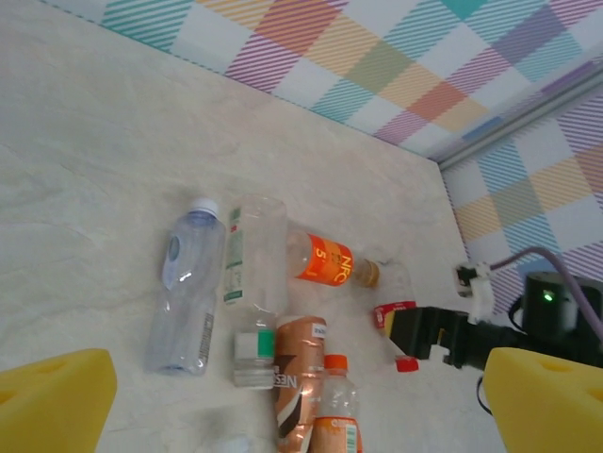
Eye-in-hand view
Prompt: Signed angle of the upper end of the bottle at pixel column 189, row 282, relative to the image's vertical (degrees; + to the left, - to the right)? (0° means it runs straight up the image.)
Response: -9

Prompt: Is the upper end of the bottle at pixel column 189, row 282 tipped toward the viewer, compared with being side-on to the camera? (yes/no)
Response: No.

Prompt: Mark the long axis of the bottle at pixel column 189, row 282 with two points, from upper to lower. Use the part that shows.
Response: column 203, row 198 and column 174, row 373

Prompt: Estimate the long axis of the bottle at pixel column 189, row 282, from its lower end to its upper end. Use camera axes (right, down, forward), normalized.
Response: [0.00, -0.86, 0.51]

